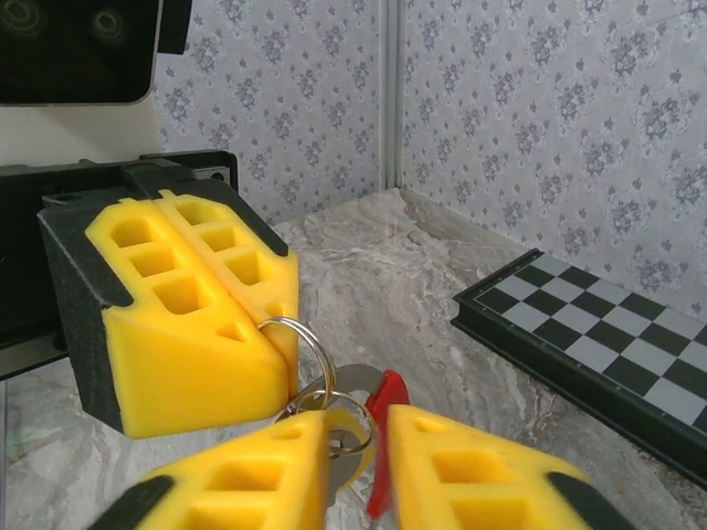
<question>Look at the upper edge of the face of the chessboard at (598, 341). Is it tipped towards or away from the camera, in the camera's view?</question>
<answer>Away.</answer>
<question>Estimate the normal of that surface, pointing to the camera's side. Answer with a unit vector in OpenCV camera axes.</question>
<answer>x=-0.04, y=-0.83, z=-0.55</answer>
